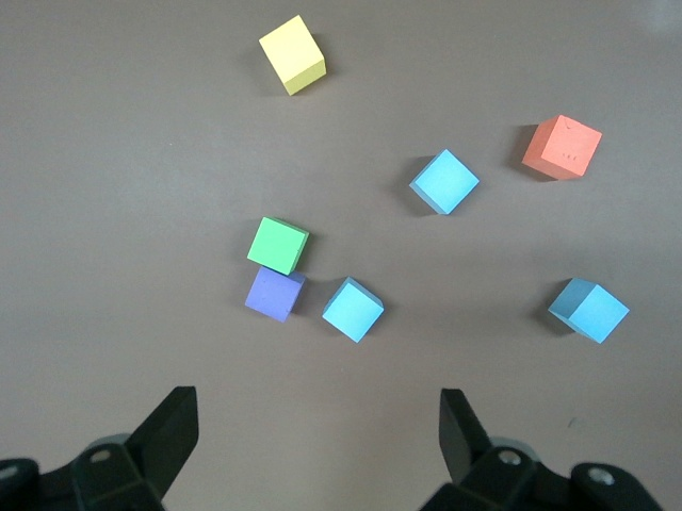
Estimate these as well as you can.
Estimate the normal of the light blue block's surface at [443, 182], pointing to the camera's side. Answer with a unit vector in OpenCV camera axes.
(-0.03, 0.10, -0.99)
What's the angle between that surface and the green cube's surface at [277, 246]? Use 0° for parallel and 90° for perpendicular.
1°
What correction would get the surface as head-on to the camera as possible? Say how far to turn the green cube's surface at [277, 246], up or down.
turn it up by 3°
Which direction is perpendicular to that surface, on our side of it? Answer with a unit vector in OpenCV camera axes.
(-0.02, 0.08, -1.00)
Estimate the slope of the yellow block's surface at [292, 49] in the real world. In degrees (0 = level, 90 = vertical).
4°
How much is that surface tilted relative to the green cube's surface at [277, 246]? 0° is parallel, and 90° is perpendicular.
4°
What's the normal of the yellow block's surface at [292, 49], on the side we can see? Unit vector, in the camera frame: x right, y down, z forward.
(0.04, 0.12, -0.99)
